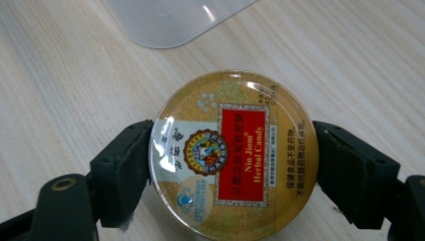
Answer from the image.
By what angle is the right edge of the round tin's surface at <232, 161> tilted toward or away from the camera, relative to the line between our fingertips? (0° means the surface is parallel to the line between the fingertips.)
3 degrees away from the camera

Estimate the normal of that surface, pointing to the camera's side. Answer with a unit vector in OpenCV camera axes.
(0.06, -0.08, -1.00)

